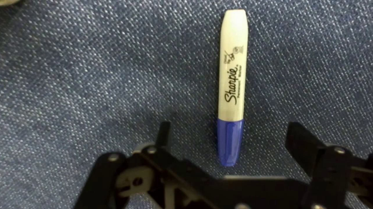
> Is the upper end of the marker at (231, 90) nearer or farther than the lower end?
nearer
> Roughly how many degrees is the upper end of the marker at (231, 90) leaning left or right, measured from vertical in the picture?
right by 2°
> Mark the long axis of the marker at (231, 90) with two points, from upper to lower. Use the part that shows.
(234, 9) and (228, 166)
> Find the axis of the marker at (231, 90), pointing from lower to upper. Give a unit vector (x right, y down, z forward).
(-0.05, -0.92, -0.40)
